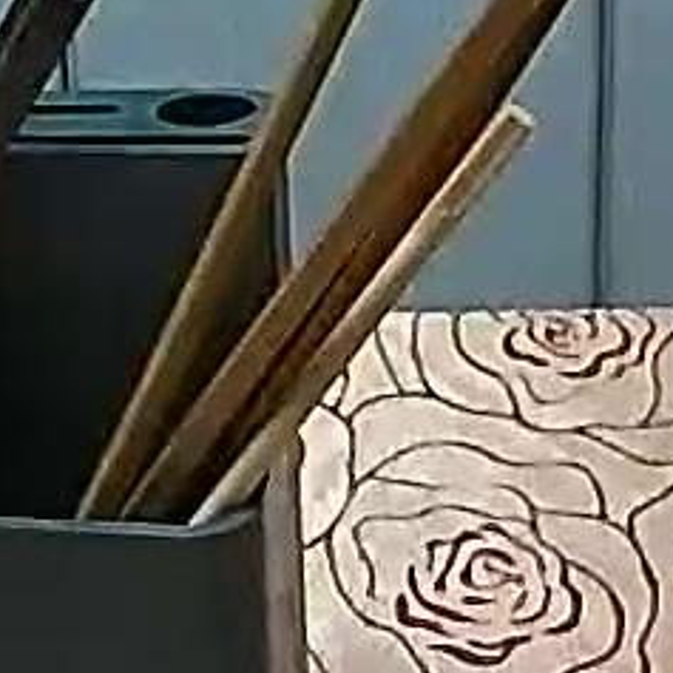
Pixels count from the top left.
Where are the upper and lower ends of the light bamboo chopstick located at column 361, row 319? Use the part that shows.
column 522, row 107 and column 198, row 528
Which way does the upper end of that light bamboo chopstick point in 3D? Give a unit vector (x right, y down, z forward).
x=0.54, y=-0.71, z=-0.45
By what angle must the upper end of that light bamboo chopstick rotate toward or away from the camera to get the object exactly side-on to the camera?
turn it away from the camera by 27°
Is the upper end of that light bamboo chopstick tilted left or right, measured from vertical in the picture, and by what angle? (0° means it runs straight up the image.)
right by 38°
